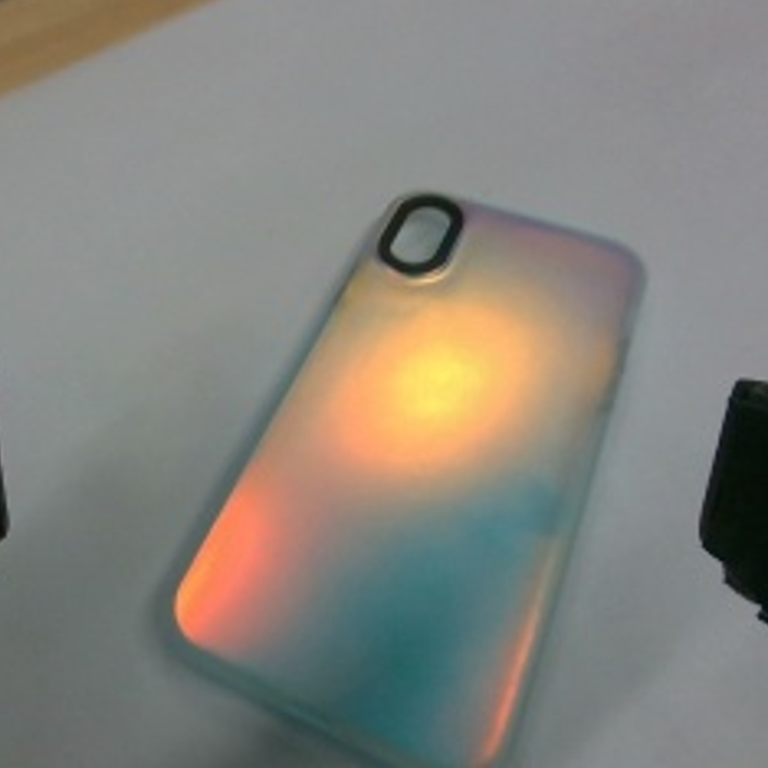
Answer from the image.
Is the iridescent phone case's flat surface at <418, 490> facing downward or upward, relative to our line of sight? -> Upward.
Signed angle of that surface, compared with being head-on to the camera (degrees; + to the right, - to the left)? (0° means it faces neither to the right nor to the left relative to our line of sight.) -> 9
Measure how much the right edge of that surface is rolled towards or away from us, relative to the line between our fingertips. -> Towards us by 1°.
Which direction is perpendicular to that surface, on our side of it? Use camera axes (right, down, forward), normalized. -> (0.10, -0.52, -0.85)
